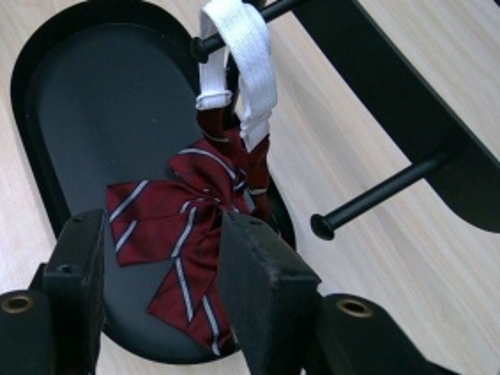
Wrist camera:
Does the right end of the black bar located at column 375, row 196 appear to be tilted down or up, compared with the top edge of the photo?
up
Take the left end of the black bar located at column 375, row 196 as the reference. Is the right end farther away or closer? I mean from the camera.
farther away
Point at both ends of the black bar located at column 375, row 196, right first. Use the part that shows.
column 447, row 153 and column 314, row 232
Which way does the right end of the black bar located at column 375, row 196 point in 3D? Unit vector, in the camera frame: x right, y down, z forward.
[0.81, -0.49, 0.30]
